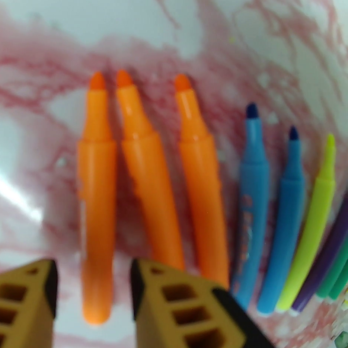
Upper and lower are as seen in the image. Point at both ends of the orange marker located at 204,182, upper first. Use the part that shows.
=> 179,74 and 213,290
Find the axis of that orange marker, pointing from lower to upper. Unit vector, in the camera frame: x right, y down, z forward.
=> (-0.21, -0.94, -0.26)
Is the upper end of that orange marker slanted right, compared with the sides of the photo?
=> no
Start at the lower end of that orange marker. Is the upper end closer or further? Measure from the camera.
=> closer
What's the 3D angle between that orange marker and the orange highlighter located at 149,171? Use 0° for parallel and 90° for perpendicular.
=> 4°
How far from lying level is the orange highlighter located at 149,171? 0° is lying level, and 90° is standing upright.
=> 5°
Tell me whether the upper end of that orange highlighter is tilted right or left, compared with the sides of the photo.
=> left
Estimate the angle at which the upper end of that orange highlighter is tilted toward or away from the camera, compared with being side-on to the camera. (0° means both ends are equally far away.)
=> toward by 11°
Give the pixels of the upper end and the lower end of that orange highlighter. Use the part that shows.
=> 119,70 and 173,272
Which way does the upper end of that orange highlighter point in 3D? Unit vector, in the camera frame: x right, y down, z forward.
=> (-0.25, -0.95, -0.20)
